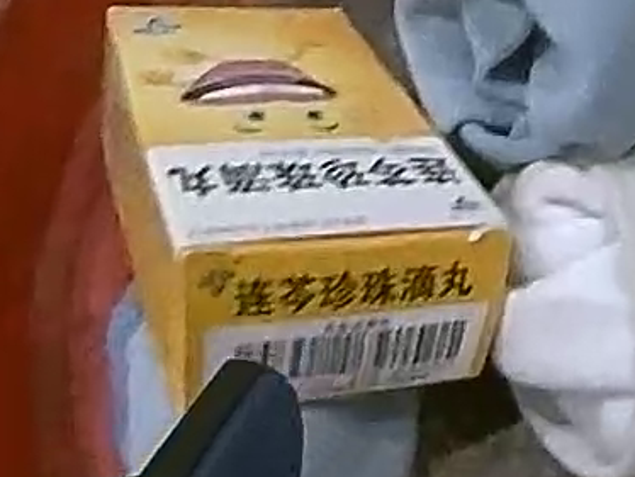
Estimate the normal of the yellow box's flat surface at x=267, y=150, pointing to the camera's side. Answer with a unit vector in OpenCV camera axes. x=0.06, y=-0.83, z=-0.56
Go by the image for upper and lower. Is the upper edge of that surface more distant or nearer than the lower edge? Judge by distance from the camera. More distant.
